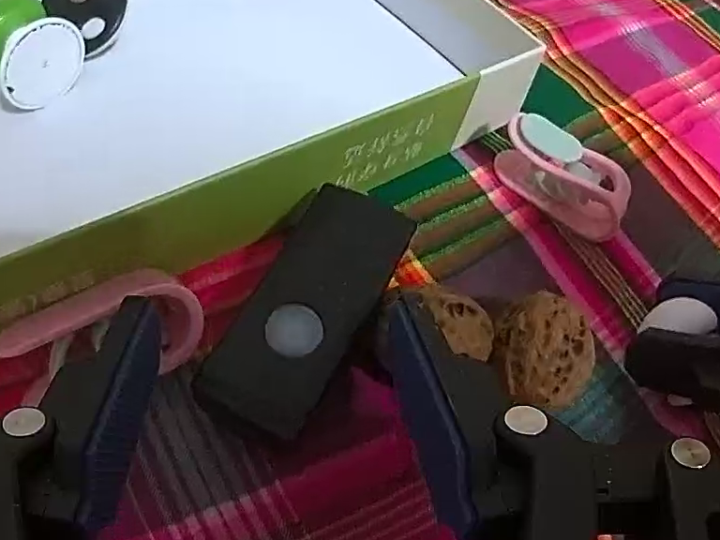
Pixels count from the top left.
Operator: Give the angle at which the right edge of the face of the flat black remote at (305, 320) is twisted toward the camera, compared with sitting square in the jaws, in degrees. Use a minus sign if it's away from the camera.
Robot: -3
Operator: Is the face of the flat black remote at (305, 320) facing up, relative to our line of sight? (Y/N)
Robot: Y
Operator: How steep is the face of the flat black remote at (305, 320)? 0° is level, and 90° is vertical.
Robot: 6 deg.
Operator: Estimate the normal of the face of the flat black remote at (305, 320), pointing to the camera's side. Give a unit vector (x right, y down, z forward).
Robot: x=0.19, y=-0.44, z=-0.88
